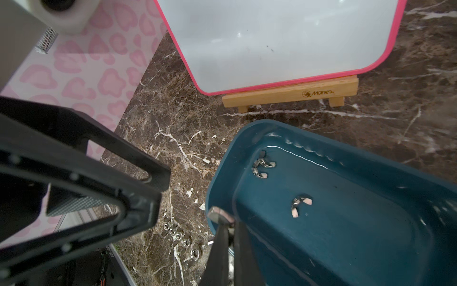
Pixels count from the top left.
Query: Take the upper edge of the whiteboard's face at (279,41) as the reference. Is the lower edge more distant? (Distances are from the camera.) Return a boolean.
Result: True
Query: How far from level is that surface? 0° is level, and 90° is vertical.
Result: 65 degrees.
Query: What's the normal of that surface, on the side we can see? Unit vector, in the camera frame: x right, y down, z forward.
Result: x=-0.35, y=0.72, z=-0.60
